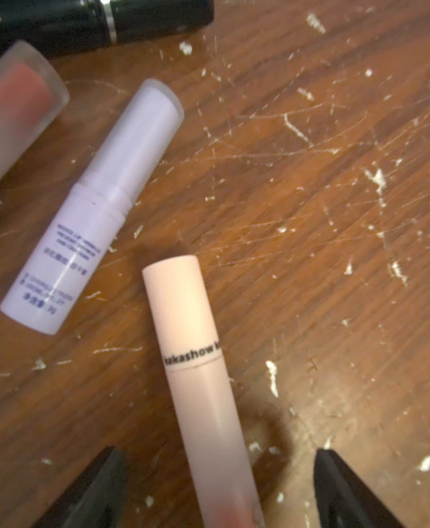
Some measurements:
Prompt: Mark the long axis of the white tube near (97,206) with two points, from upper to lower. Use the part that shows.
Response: (169,89) and (25,325)

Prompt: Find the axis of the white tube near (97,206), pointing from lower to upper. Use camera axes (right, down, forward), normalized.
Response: [0.45, -0.85, 0.26]

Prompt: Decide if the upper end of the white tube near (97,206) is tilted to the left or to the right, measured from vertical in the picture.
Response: Right

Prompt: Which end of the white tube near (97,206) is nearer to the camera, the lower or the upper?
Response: Lower

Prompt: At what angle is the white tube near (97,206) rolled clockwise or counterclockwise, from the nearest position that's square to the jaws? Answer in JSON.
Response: {"direction": "CW", "degrees": 34}

